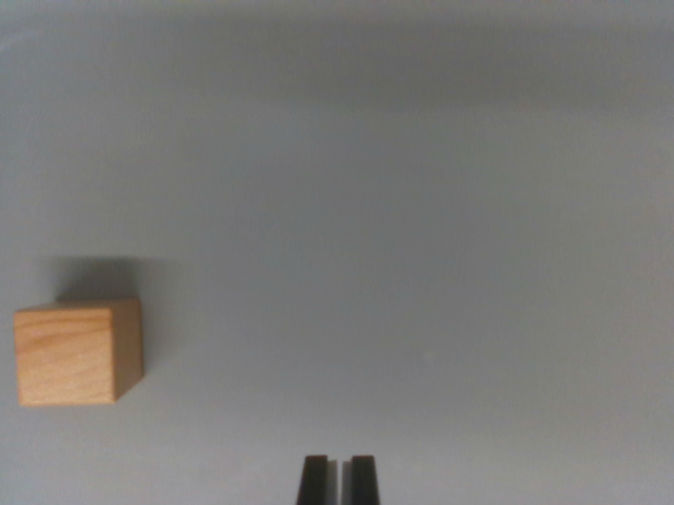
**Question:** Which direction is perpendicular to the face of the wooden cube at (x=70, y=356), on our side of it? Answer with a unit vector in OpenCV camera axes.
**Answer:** (-0.01, 0.02, -1.00)

